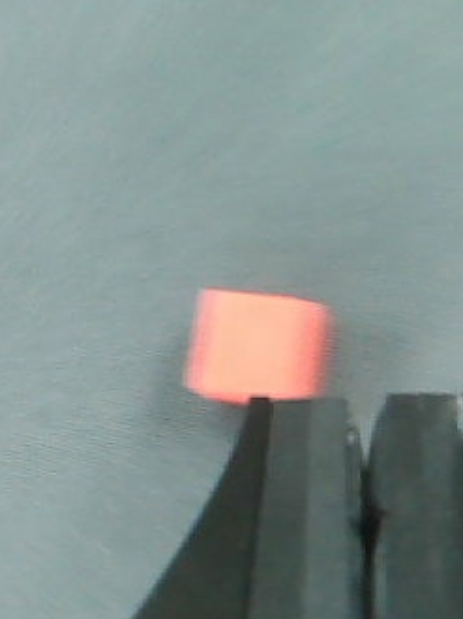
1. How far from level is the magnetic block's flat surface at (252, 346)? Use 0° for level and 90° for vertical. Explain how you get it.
Normal (right, down, forward): [-0.14, -0.25, -0.96]
Up: [-0.17, -0.23, -0.96]
Result: 2°
